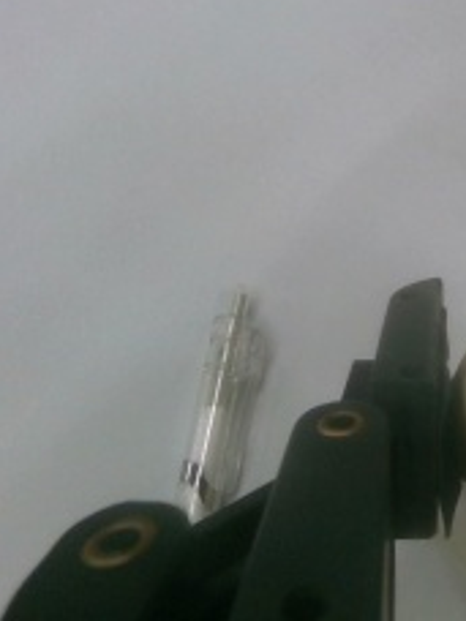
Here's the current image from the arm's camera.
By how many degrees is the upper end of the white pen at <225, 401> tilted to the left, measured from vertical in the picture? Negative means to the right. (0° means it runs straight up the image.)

-11

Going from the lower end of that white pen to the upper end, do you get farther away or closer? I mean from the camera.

Farther away.

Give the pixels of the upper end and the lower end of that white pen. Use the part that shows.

<247, 290> and <201, 522>

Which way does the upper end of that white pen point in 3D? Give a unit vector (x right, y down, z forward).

[0.17, -0.91, 0.39]

